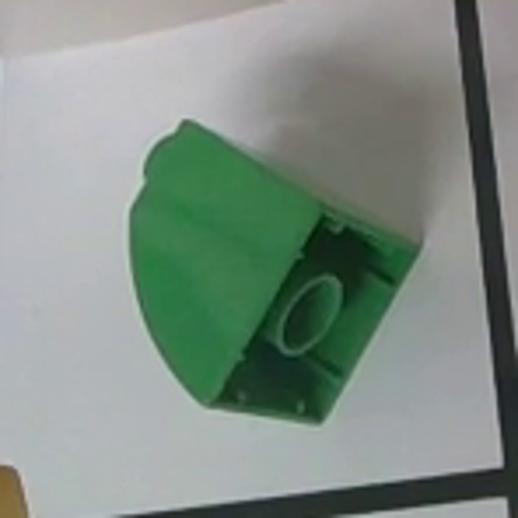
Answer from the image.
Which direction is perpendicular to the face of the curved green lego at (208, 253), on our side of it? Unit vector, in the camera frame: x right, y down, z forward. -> (-0.52, -0.18, -0.84)
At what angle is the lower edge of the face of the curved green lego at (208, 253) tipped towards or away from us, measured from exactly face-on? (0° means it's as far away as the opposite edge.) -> Towards by 13 degrees.
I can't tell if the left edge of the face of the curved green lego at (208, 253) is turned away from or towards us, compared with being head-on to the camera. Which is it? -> Away.
